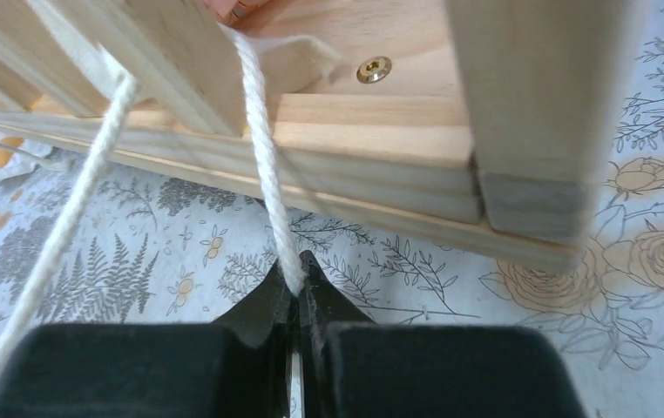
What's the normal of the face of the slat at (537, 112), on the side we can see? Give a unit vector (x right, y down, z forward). x=-0.42, y=0.84, z=-0.34
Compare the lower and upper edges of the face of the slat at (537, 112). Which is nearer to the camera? upper
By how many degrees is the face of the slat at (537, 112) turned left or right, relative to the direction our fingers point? left by 28°
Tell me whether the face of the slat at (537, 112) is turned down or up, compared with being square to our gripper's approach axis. down
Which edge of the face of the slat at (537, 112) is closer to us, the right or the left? right
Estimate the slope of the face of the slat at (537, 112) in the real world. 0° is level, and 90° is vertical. 89°
